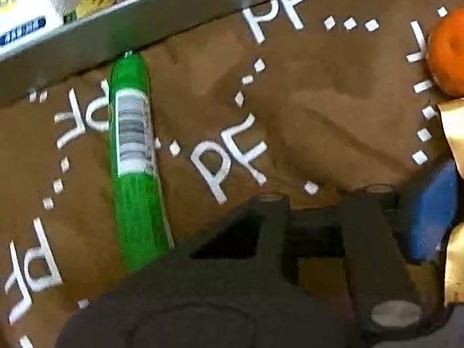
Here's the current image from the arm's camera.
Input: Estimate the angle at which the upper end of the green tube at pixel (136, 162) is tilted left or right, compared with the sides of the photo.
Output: 9° left.
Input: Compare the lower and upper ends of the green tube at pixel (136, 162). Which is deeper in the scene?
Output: Upper.
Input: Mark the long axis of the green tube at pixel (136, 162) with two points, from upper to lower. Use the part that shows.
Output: (126, 53) and (159, 268)
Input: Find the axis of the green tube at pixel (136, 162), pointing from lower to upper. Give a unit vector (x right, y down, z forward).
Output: (-0.24, -0.83, 0.51)
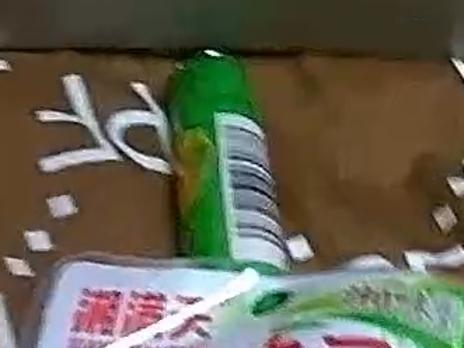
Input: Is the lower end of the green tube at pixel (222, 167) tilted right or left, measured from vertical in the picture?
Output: Right.
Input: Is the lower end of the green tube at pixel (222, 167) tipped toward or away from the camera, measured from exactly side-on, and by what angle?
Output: 44° toward.
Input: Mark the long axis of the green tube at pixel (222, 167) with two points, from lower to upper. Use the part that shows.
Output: (245, 279) and (199, 55)
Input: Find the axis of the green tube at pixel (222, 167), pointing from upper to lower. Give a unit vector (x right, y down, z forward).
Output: (0.15, 0.72, -0.68)
